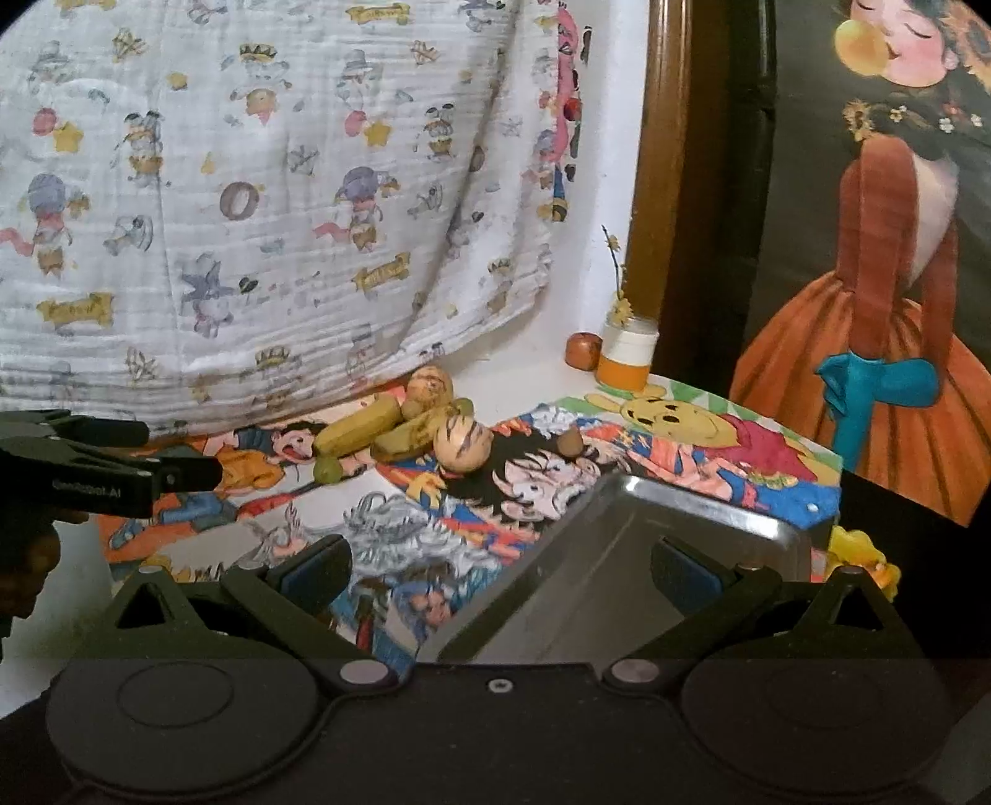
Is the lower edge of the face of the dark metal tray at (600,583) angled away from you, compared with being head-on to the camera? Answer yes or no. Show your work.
Normal (right, down, forward): [0.08, -0.92, -0.37]
Result: No.
